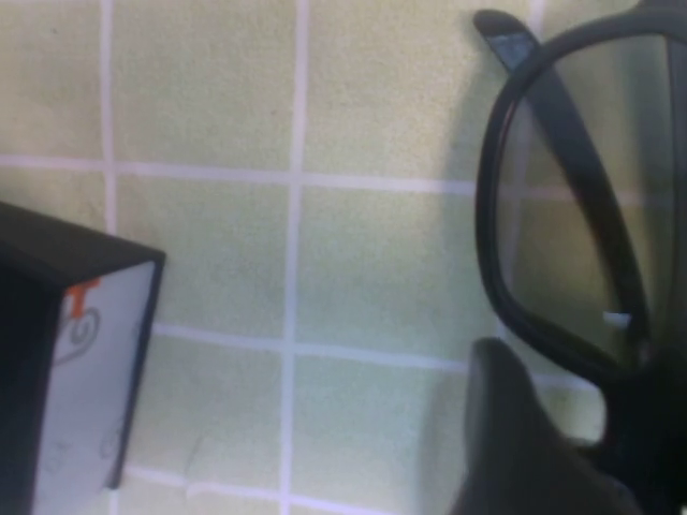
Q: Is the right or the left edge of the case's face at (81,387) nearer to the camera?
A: Left
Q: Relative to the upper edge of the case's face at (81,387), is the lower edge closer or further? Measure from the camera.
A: Further
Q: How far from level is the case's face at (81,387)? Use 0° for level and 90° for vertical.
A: 88°
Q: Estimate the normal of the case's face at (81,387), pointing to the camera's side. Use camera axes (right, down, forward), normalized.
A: x=0.91, y=0.33, z=-0.24
